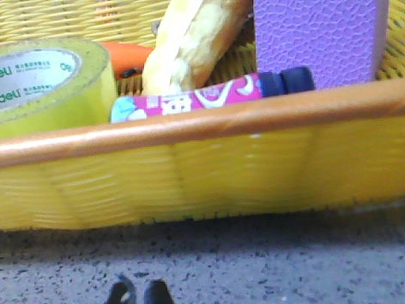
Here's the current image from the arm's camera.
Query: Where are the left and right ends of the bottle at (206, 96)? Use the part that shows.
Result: (109, 114) and (313, 76)
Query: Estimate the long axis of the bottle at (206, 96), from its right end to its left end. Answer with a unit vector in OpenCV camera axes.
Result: x=-0.99, y=0.14, z=0.04
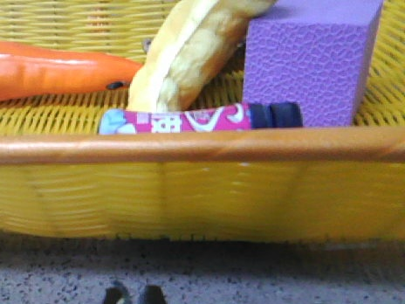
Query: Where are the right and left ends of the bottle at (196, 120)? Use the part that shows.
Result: (302, 114) and (98, 125)
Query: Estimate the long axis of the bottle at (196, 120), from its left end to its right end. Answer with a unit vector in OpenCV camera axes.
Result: x=1.00, y=-0.03, z=0.03
